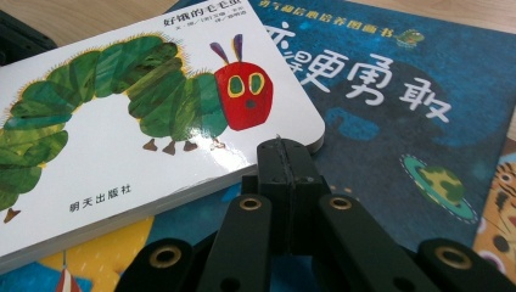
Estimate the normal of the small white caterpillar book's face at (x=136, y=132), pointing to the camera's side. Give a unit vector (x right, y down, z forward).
(-0.11, -0.50, -0.86)

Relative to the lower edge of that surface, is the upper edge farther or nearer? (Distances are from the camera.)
Farther.

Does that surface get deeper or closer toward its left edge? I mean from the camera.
Deeper.

